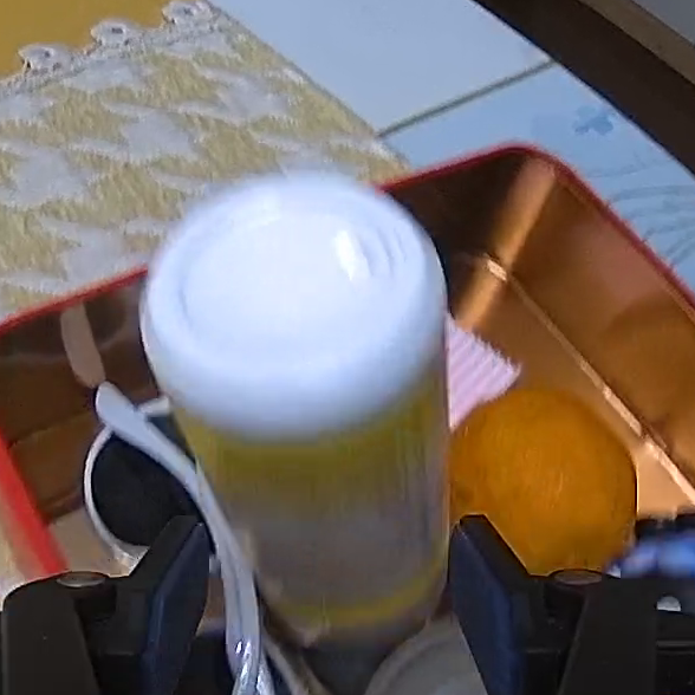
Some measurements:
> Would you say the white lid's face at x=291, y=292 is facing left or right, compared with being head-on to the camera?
left
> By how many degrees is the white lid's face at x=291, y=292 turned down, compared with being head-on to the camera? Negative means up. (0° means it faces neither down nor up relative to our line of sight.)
-32
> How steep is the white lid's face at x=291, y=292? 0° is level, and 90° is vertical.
19 degrees
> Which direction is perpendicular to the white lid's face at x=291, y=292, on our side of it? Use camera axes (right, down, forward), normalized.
x=-0.07, y=-0.48, z=-0.88
